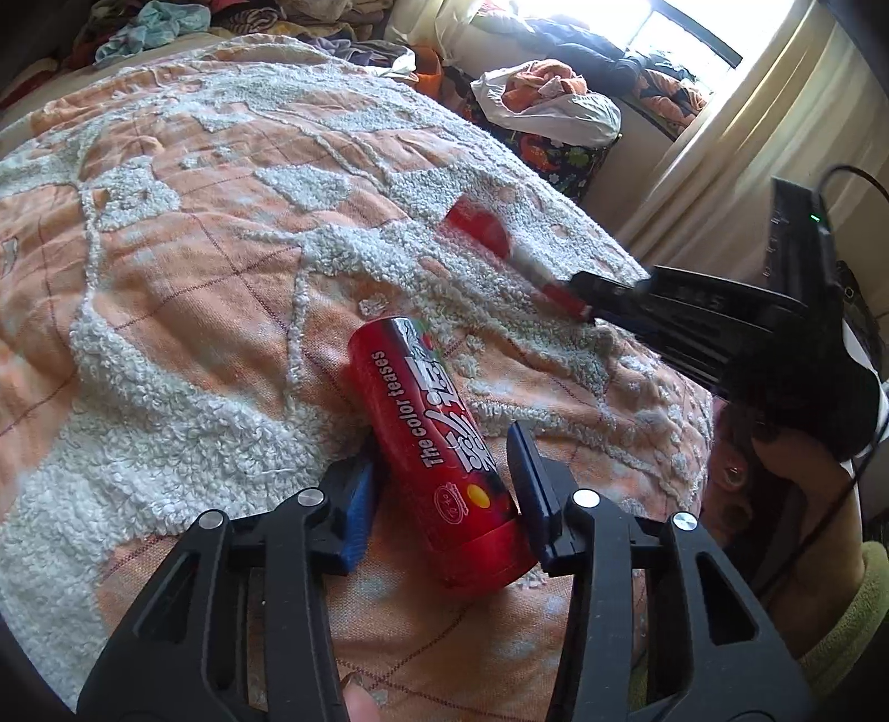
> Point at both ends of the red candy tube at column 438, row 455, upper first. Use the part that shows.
column 377, row 317 and column 504, row 588
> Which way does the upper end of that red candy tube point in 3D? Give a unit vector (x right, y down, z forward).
x=-0.42, y=-0.82, z=0.40
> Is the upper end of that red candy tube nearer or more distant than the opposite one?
More distant
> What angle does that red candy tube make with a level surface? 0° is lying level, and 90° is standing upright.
4°
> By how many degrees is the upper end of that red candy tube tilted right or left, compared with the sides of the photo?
Left by 25°
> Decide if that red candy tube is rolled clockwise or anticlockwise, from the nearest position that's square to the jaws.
Anticlockwise
